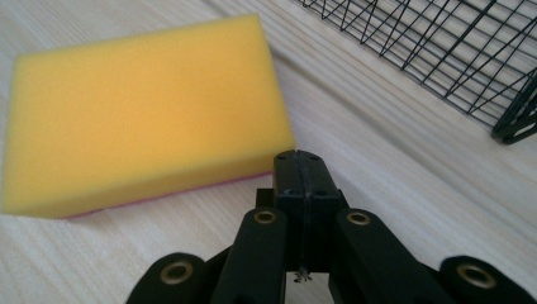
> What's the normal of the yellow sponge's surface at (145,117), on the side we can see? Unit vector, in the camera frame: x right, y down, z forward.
(-0.01, -0.31, -0.95)
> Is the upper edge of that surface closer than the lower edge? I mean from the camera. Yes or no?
No.
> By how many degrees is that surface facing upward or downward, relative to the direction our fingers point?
Up by 36°.
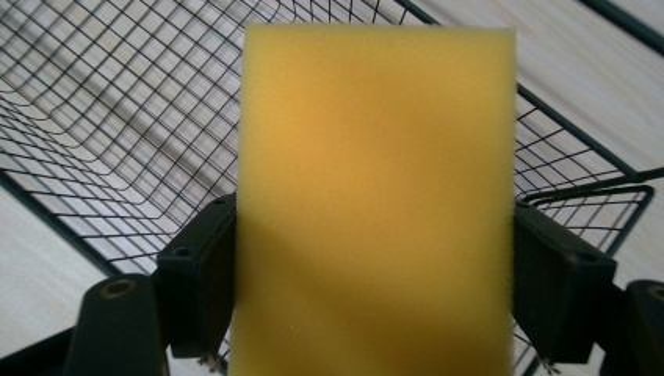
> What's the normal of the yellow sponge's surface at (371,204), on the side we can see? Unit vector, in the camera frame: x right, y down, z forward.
(0.00, 0.01, -1.00)
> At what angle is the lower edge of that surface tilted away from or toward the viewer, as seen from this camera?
Away by 3°.
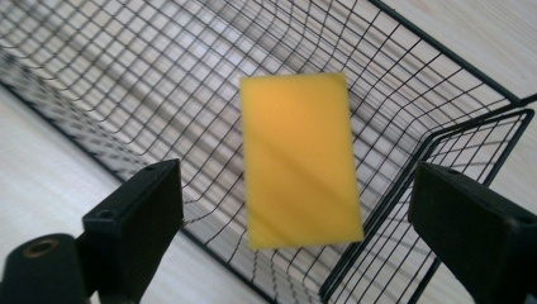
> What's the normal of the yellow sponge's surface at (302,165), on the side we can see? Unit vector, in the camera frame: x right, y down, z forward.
(0.01, -0.16, -0.99)
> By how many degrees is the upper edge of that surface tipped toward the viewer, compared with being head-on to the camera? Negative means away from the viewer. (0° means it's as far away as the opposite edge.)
-6
